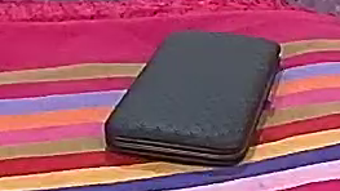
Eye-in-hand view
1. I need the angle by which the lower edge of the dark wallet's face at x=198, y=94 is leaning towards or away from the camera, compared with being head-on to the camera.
Towards by 63 deg.
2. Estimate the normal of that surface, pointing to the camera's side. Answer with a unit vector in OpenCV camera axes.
x=0.02, y=-0.89, z=-0.45
